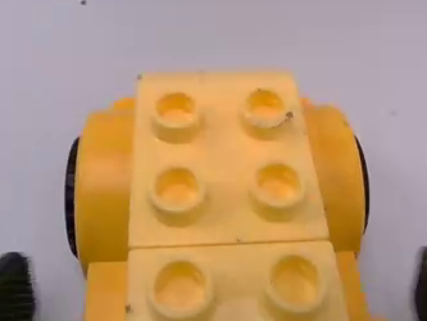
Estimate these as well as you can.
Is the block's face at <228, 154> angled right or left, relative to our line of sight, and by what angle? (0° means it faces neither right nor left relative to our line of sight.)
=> 2° right
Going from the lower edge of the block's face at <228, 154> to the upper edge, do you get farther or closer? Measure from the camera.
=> farther
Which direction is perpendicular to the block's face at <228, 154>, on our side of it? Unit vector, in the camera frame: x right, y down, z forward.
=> x=0.00, y=-0.55, z=-0.84
